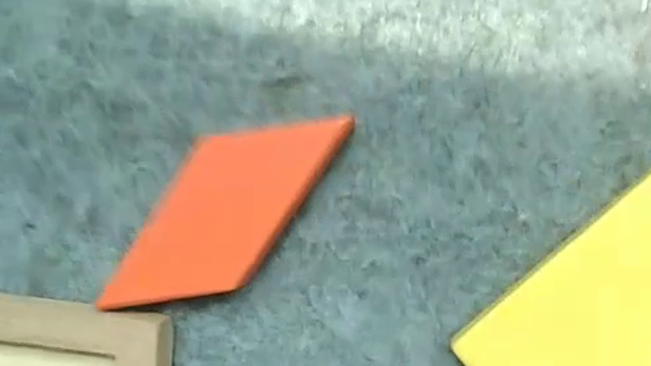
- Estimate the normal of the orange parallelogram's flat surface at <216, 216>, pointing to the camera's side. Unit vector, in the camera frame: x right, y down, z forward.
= [-0.18, -0.05, -0.98]
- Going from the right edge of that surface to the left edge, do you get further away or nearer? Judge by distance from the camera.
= Further away.
